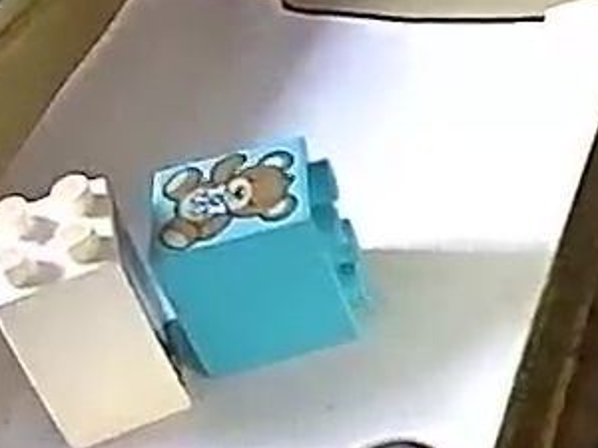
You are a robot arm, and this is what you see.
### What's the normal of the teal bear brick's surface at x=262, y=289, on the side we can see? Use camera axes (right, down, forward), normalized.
x=0.05, y=0.52, z=-0.86

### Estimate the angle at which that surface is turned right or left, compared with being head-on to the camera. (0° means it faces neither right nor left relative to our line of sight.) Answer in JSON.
{"direction": "right", "degrees": 2}

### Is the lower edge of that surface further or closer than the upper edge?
further

